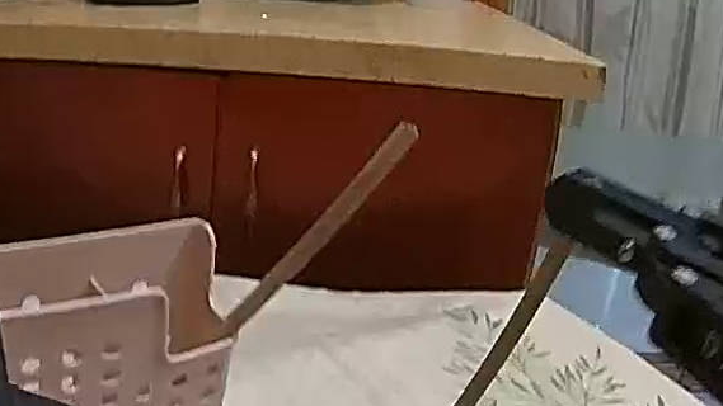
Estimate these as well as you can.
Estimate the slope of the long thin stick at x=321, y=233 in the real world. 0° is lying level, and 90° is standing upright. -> 56 deg
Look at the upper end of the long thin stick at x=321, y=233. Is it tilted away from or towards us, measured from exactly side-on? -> Towards us
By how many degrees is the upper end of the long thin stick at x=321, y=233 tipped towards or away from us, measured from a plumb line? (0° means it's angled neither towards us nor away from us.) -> 0 deg
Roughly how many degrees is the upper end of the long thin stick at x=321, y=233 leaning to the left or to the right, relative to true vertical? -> 34 deg to the right
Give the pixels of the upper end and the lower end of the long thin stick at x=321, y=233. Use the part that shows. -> x=414, y=125 and x=220, y=336
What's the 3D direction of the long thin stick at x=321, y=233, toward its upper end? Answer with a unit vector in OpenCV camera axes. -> (0.67, -0.70, -0.25)
